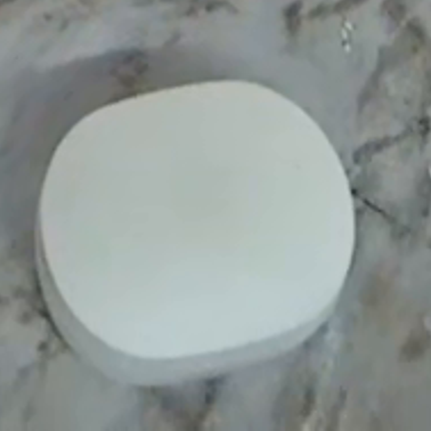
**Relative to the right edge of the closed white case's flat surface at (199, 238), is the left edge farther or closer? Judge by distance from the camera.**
closer

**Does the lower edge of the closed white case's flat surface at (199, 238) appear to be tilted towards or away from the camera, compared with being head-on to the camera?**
towards

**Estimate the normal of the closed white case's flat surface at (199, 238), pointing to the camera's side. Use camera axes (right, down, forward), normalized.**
[0.16, -0.29, -0.95]

